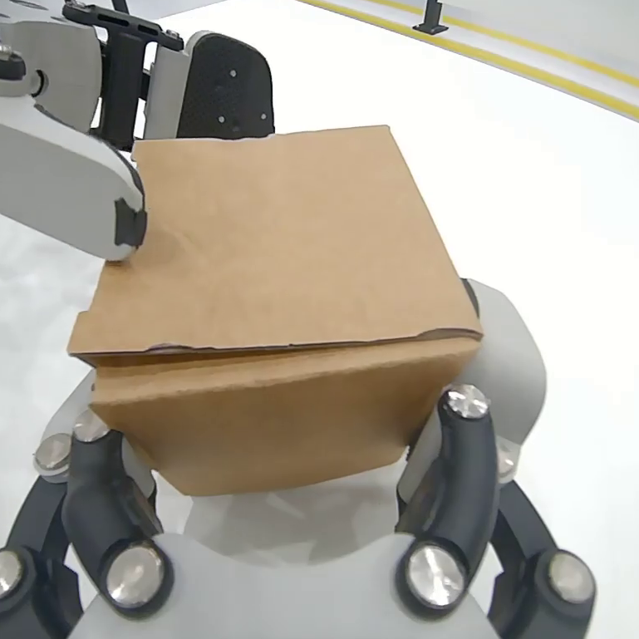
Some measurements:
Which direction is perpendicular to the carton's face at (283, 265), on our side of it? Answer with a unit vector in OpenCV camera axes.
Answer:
[0.04, -0.56, -0.83]
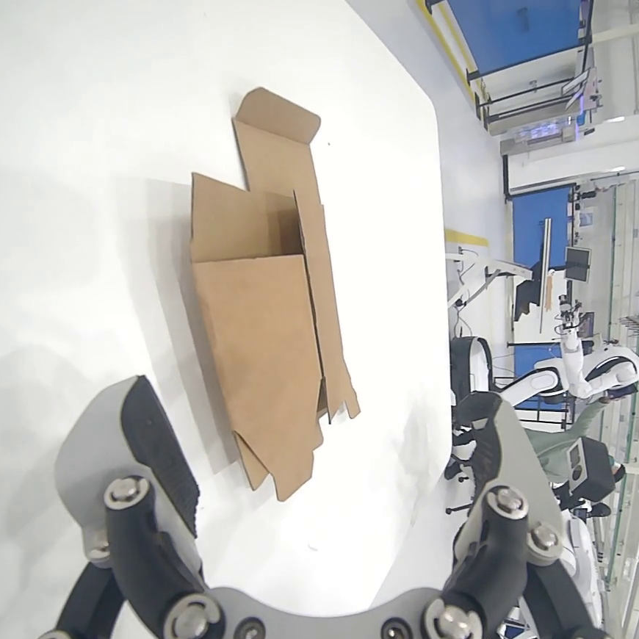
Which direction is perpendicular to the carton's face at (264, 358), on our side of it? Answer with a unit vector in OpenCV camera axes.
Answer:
[0.82, -0.04, -0.57]
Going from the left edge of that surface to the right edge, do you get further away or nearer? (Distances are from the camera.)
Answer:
Further away
